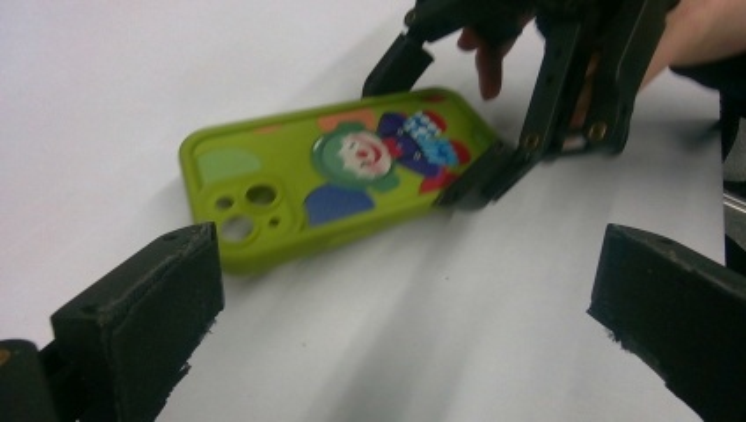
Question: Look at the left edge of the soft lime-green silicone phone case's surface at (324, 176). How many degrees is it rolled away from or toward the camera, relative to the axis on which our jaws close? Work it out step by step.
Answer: Normal (right, down, forward): (0.10, -0.60, -0.79)
Line between the fingertips: (1.00, 0.00, 0.00)
Result: 6° toward

